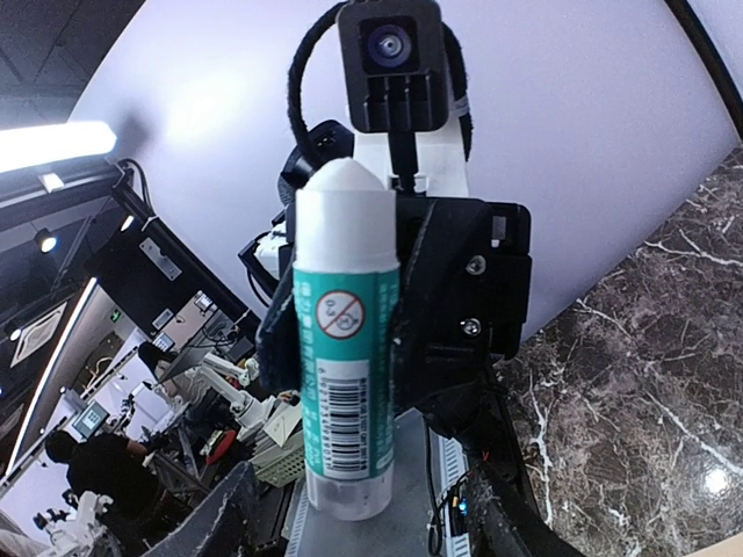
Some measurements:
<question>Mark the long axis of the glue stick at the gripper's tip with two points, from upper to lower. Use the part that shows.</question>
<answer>342,157 and 349,520</answer>
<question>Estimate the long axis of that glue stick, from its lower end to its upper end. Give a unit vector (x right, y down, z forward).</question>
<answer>(0.00, -0.98, -0.19)</answer>
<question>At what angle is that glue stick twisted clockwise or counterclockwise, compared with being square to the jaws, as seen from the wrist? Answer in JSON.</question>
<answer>{"direction": "none", "degrees": 0}</answer>
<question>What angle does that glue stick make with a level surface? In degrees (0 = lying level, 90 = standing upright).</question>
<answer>47 degrees</answer>
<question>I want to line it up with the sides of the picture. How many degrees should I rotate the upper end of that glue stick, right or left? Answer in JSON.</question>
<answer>{"turn": "right", "degrees": 1}</answer>
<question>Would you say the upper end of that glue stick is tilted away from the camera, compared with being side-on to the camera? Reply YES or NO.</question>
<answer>NO</answer>
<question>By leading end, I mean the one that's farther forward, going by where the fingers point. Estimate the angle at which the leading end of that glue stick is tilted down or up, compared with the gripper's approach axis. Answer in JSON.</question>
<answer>{"direction": "up", "degrees": 75}</answer>
